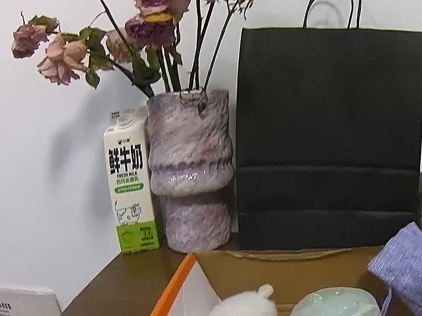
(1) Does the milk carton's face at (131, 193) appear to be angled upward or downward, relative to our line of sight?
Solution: Down
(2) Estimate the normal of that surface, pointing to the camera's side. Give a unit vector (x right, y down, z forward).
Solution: [-0.02, 0.10, -1.00]
